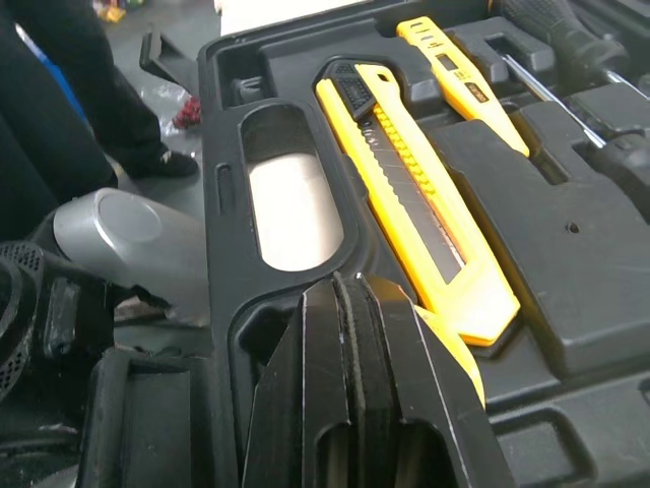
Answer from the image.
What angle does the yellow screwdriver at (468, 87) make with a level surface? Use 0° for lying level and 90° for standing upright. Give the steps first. Ends: upper (408, 15); lower (525, 158)
Axis, lower to upper (right, down, forward): [-0.20, -0.76, 0.62]
Up: [-0.13, -0.62, -0.78]
Result: 1°.
